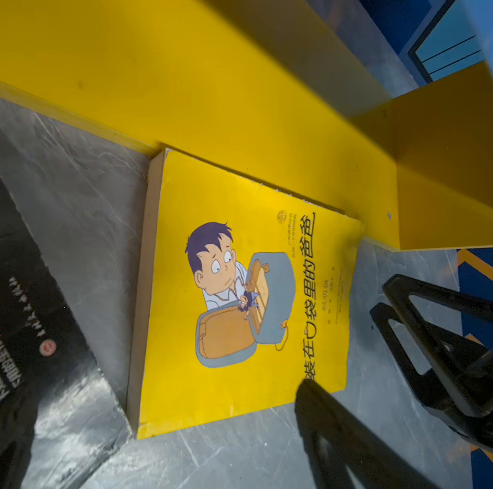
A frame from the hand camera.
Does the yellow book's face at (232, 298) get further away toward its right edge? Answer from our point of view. yes
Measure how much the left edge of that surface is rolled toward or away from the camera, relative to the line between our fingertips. toward by 32°
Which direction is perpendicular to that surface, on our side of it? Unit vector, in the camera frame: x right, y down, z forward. [0.74, -0.05, -0.67]
